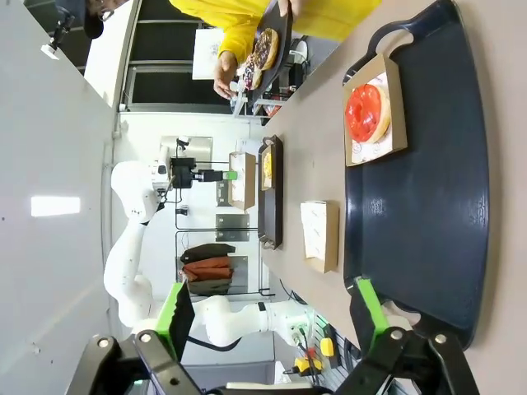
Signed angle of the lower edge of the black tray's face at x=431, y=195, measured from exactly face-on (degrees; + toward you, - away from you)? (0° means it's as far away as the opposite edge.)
2
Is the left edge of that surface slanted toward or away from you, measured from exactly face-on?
Away from me
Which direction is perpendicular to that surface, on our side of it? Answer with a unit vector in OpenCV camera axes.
[-0.97, -0.01, -0.23]
